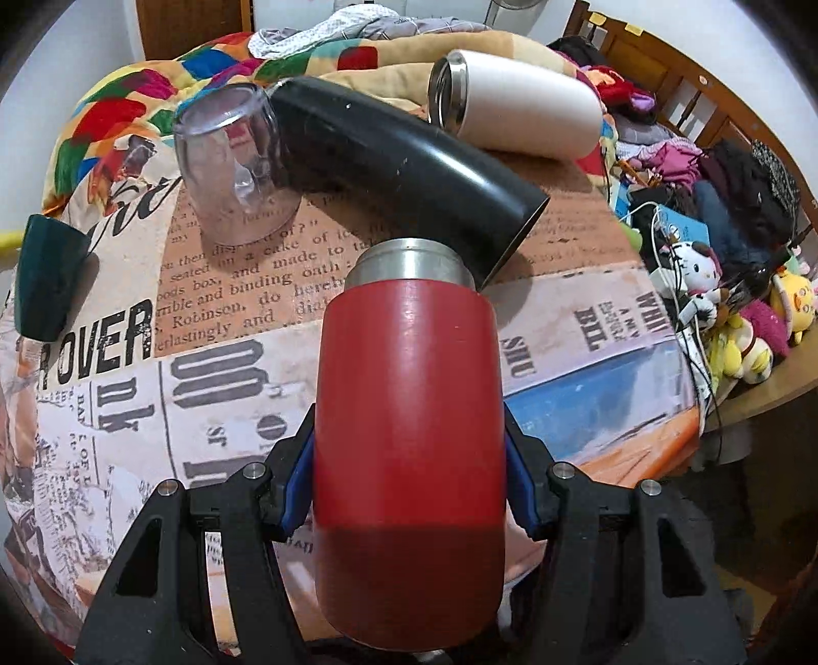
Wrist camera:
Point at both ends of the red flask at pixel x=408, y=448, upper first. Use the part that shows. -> x=402, y=239 and x=416, y=651
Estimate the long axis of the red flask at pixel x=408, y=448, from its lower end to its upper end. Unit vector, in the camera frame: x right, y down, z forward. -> x=-0.03, y=-0.94, z=0.34
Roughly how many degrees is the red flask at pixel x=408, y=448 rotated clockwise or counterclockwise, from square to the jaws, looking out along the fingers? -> counterclockwise by 2 degrees
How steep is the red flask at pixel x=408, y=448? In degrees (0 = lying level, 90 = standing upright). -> 1 degree
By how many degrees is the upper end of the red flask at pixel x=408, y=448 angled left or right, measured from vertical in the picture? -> left by 2 degrees
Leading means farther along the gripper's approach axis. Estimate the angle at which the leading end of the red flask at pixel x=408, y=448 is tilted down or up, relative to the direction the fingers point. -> up by 54 degrees
